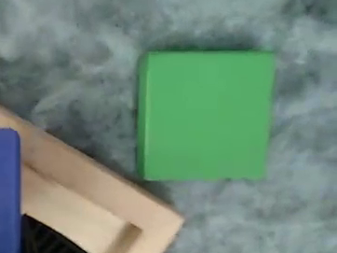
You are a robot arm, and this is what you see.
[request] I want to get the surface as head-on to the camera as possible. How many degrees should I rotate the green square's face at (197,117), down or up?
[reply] turn it up by 6°
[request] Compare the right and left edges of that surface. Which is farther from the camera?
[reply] right
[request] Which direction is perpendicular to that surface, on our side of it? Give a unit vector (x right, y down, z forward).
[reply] [0.32, 0.12, -0.94]
